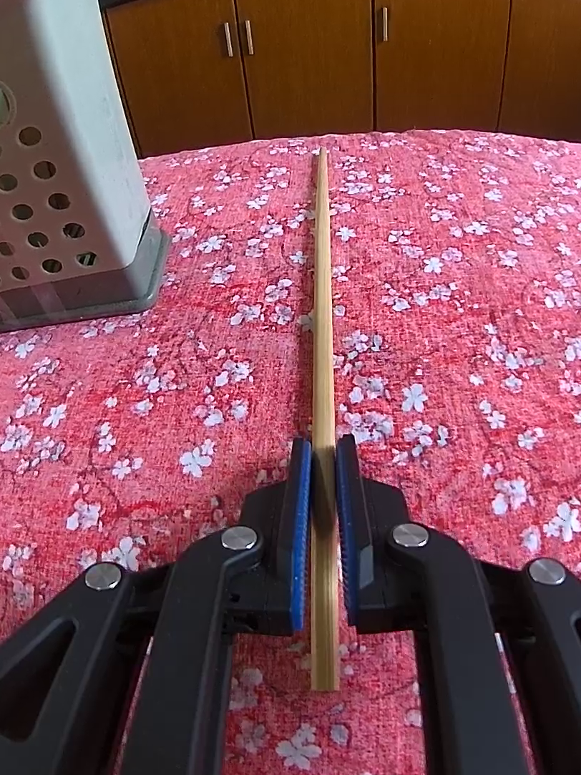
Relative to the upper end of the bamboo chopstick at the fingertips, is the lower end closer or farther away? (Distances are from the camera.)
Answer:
Closer.
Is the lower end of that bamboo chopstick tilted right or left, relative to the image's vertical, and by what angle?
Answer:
0 deg.
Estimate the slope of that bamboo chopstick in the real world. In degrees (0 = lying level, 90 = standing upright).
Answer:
0 deg.
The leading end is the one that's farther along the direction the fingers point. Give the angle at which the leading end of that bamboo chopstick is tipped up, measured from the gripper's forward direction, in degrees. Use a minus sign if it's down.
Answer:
34
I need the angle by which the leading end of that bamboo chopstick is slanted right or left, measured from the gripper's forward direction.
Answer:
0 deg.
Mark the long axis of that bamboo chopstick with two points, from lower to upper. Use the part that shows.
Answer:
<326, 690> and <321, 147>
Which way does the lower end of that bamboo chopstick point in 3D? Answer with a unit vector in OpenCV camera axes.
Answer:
x=-0.04, y=0.82, z=-0.57
